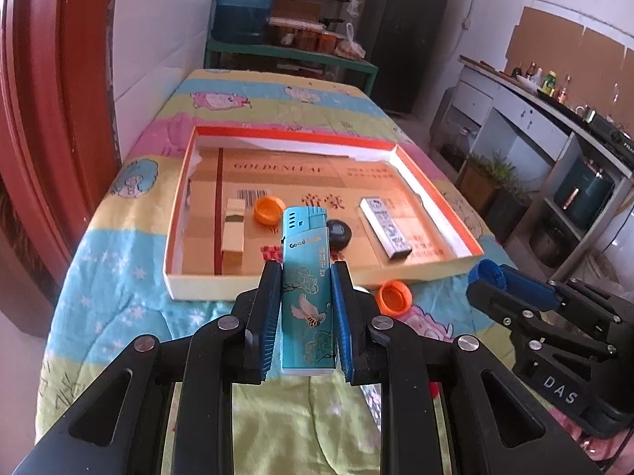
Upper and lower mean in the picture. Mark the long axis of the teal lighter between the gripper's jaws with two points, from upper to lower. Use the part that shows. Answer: (303, 206) and (309, 375)
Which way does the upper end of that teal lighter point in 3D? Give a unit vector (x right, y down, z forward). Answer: [-0.05, -0.86, 0.51]
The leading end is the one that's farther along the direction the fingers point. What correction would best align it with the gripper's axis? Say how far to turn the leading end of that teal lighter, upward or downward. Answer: Turn it 36° down
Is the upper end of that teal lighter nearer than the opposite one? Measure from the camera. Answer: No
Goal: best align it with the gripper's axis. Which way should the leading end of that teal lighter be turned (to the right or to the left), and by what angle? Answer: Turn it 2° right
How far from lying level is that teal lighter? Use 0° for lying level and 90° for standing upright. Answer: 13°
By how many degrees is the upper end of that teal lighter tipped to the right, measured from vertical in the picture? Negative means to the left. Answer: -2
